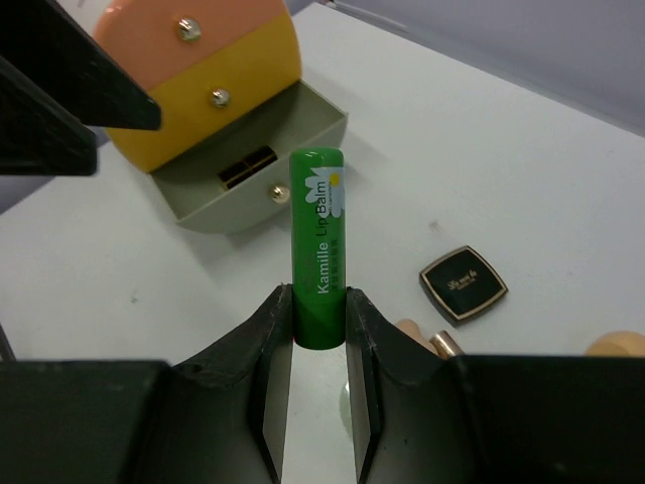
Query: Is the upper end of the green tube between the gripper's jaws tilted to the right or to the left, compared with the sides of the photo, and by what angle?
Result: 1° left.
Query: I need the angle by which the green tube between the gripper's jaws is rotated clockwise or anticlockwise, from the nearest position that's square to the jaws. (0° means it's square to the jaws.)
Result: 1° anticlockwise.
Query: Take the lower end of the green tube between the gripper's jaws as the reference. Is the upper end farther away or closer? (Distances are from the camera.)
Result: Closer.
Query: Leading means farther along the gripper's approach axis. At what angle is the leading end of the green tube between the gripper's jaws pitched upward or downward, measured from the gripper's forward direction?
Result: 48° up.
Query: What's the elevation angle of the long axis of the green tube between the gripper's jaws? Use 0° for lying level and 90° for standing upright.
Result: 39°.
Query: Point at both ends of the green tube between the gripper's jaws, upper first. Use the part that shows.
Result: (316, 147) and (319, 349)
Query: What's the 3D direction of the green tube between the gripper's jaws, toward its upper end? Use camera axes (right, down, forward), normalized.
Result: [-0.02, -0.99, -0.13]
